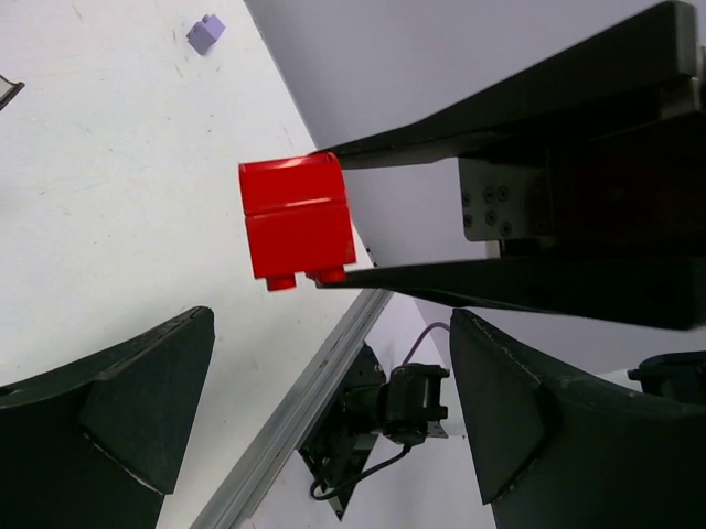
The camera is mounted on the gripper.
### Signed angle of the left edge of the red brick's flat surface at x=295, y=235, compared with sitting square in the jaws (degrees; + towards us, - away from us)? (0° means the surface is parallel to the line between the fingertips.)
11

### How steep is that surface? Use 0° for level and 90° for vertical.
47 degrees

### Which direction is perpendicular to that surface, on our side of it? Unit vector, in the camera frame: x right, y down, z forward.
[0.21, 0.04, -0.98]

